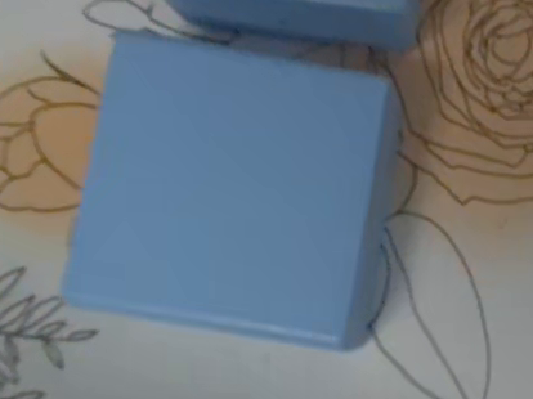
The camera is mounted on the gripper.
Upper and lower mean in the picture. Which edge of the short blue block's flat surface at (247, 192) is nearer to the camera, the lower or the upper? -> the lower edge
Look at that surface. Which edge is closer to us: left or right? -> the right edge
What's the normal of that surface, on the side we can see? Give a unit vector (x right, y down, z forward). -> [-0.24, -0.14, -0.96]
